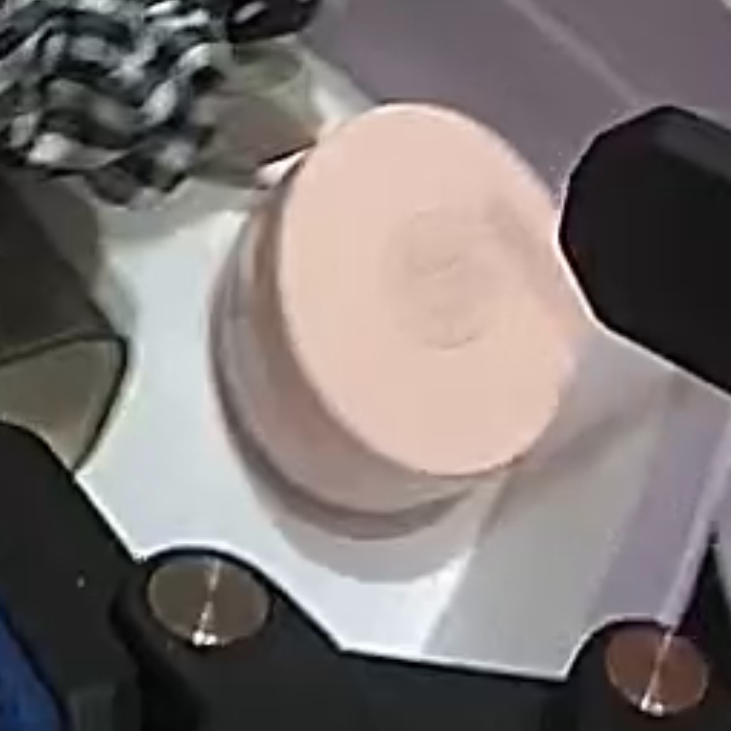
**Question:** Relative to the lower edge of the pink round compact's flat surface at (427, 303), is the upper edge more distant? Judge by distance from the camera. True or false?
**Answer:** true

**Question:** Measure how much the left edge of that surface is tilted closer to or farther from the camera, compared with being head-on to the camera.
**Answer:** 35 degrees closer

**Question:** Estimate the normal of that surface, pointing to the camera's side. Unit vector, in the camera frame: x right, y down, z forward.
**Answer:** [0.53, -0.29, -0.80]

